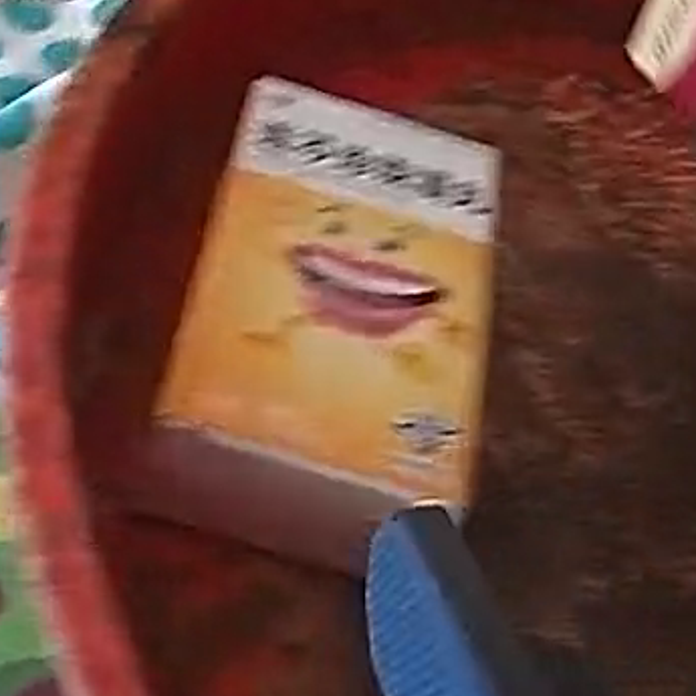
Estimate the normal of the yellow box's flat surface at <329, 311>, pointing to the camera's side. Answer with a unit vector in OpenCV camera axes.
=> (0.30, -0.58, -0.75)
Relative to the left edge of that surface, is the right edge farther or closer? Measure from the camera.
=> Farther.
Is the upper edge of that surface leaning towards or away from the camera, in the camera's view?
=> Away from the camera.
